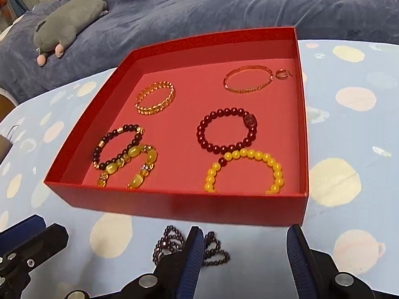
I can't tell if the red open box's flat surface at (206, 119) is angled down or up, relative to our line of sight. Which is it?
Up
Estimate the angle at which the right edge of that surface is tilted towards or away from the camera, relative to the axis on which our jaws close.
9 deg towards
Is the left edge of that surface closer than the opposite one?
No
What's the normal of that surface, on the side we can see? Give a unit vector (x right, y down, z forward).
[-0.29, -0.63, -0.72]
